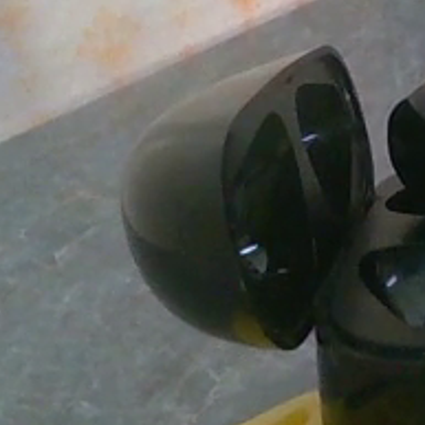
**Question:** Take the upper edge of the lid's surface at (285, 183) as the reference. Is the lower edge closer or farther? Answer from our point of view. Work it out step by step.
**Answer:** Normal (right, down, forward): x=0.83, y=-0.23, z=-0.50
Result: closer

